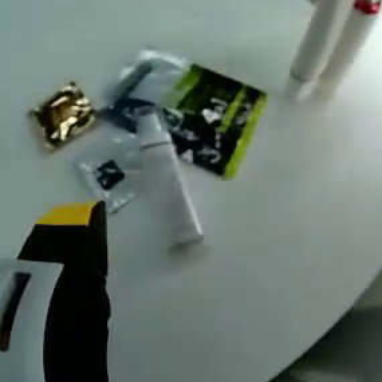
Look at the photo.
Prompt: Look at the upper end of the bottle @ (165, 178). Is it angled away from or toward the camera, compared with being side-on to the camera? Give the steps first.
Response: Ends: upper (146, 110); lower (189, 244)
Axis, lower to upper (right, down, forward): [-0.32, -0.88, 0.35]
Result: away

